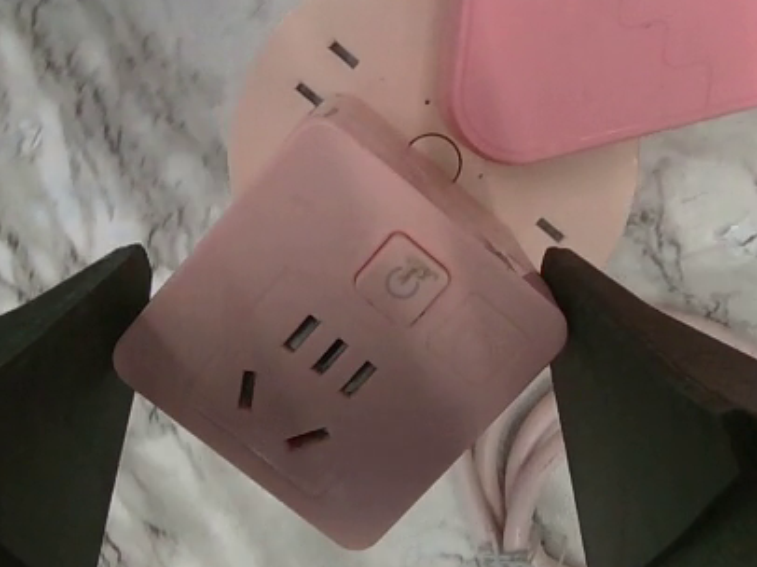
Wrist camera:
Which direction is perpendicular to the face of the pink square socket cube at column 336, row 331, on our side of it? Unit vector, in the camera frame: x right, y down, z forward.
[-0.01, 0.32, -0.95]
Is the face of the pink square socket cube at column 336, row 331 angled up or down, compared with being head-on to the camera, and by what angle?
Down by 22 degrees
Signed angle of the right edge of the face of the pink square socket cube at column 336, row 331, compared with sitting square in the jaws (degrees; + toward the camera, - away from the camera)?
1
